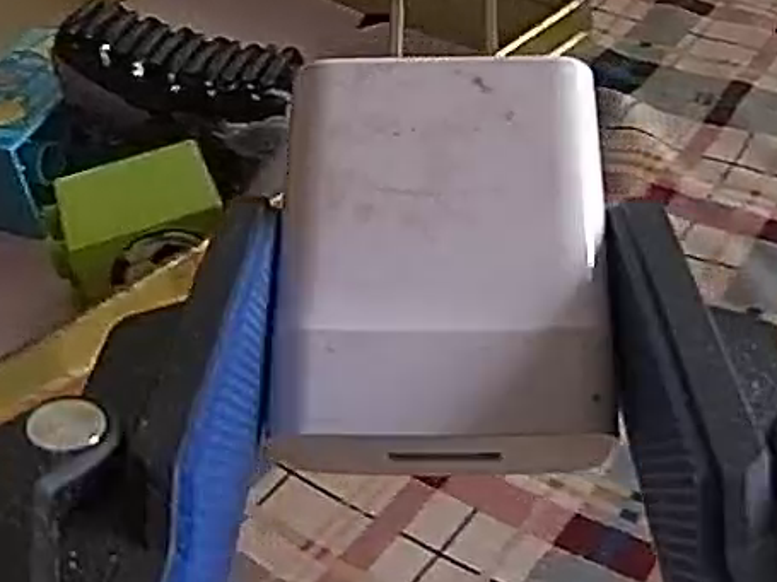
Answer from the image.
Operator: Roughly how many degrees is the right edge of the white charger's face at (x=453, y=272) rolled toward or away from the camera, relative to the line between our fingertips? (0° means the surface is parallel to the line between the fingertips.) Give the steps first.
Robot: Normal (right, down, forward): (-0.02, -0.34, -0.94)
Line between the fingertips: (1.00, 0.01, -0.04)
Result: 1° away.
